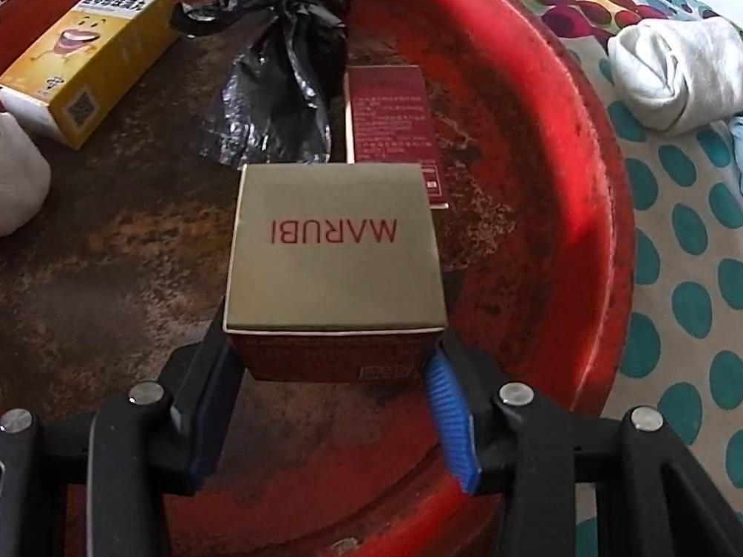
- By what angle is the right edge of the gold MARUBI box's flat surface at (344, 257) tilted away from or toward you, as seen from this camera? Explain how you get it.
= Normal (right, down, forward): [0.06, -0.39, -0.92]
Result: 1 deg away
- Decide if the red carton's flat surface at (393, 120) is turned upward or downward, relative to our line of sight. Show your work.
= Normal (right, down, forward): [0.05, -0.40, -0.92]
Result: up
